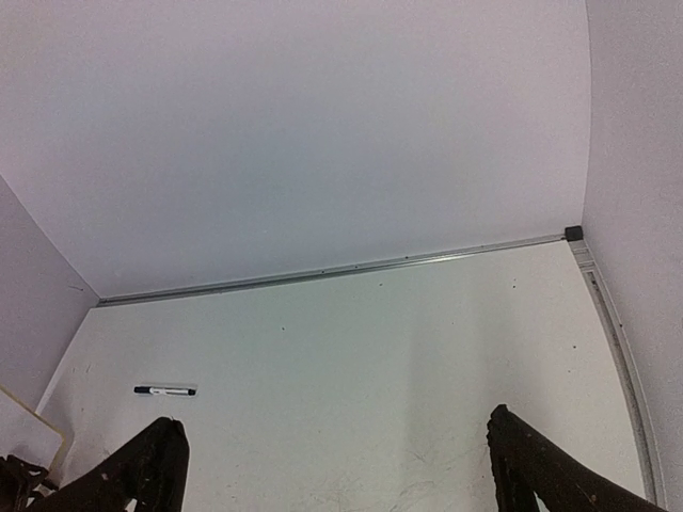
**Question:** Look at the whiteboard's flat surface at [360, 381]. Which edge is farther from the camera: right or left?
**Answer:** Left.

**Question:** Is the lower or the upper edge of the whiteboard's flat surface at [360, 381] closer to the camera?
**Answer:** Lower.

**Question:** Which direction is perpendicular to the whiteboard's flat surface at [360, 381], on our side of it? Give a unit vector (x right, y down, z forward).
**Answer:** (-0.31, -0.71, -0.63)

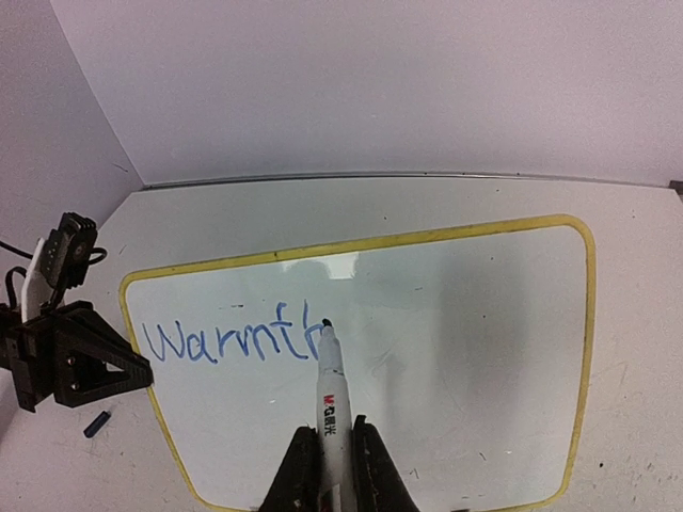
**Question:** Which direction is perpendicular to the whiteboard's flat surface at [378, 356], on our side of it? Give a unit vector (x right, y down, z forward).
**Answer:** (-0.17, 0.17, -0.97)

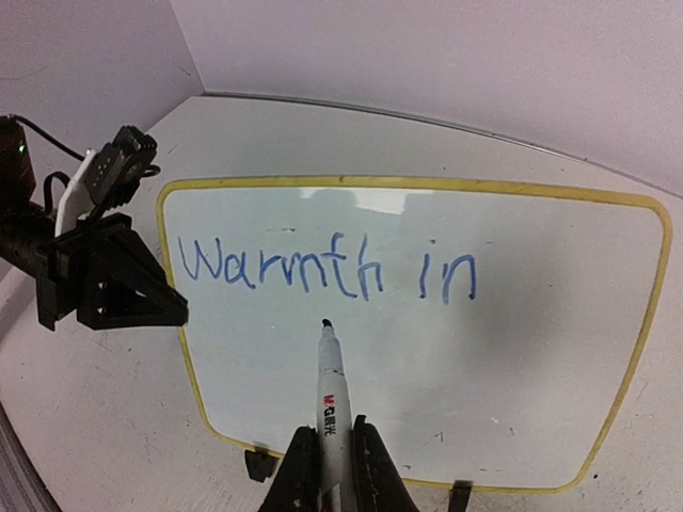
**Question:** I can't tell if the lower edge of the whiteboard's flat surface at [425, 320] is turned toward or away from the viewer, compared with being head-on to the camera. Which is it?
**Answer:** Away.

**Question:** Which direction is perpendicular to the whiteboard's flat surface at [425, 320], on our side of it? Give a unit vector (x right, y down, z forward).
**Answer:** (-0.25, 0.33, -0.91)

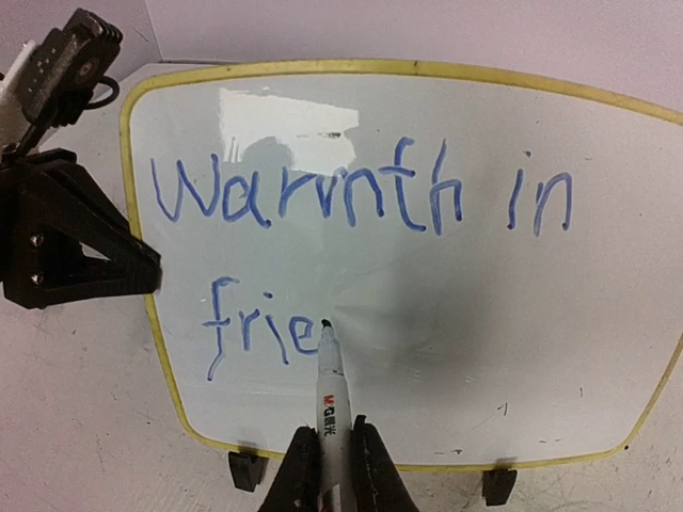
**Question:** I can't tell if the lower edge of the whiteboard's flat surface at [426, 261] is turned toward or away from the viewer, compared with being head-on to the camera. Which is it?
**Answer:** Away.

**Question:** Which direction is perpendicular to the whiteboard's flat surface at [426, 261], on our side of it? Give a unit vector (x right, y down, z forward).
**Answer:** (-0.11, 0.35, -0.93)

